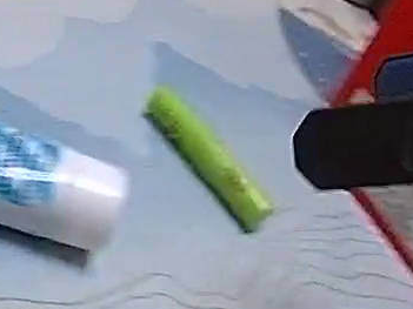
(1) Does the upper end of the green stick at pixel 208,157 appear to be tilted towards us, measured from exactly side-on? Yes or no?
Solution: no
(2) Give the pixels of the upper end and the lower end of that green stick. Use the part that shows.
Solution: 150,93 and 263,224
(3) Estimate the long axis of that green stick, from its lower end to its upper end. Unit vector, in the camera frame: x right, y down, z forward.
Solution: (-0.66, -0.69, 0.28)
